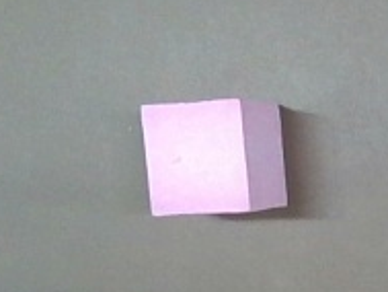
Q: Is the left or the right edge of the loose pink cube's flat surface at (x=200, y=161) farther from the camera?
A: The left edge
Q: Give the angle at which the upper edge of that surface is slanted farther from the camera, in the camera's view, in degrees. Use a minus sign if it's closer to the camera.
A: 0
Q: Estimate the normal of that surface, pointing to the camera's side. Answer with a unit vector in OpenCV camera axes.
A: (-0.46, -0.02, -0.89)
